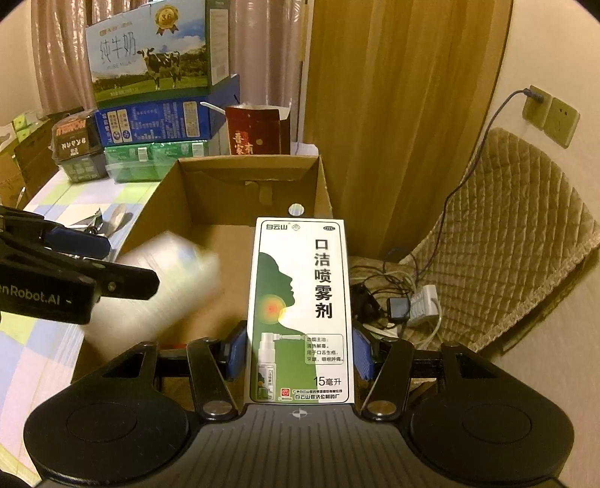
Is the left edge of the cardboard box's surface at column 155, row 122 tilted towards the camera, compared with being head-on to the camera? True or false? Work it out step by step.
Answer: Normal (right, down, forward): [-0.07, 0.70, -0.71]
Result: false
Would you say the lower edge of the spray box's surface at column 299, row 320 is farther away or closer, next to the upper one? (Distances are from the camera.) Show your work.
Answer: Normal (right, down, forward): [0.05, -0.53, -0.85]
Result: closer
